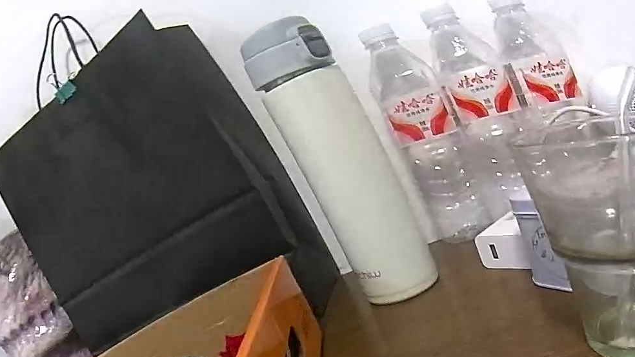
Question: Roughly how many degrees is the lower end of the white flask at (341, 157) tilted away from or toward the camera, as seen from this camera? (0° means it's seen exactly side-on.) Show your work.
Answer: Ends: lower (407, 298); upper (264, 26)
Axis, upper to lower (right, down, forward): x=0.44, y=0.89, z=0.07
Result: Away by 3°

